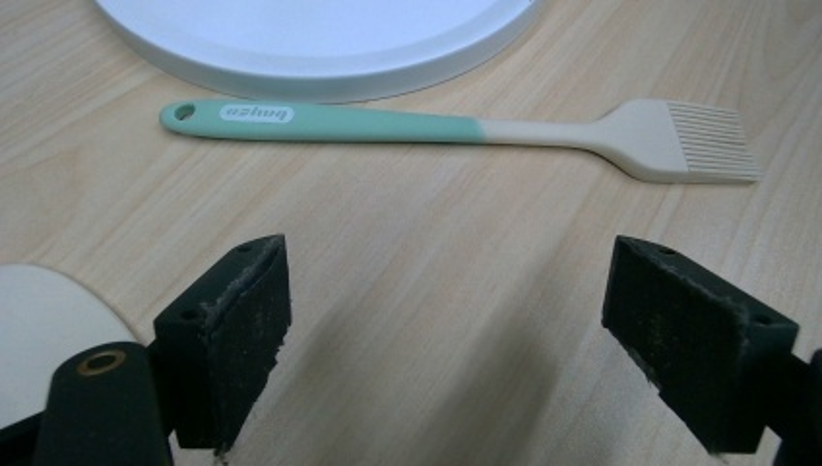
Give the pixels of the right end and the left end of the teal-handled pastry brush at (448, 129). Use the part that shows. (765, 146) and (160, 116)
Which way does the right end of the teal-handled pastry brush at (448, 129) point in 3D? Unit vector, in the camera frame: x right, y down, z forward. x=1.00, y=0.04, z=0.03
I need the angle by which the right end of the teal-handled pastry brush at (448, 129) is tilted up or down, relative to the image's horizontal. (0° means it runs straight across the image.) 3 degrees down.
